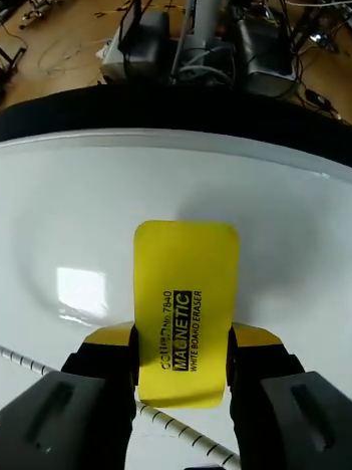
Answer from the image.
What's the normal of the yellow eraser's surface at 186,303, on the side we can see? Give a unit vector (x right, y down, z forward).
(-0.01, -0.07, -1.00)
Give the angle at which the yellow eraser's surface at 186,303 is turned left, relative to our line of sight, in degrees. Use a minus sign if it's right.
-2
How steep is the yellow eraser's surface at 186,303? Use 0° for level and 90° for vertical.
5°
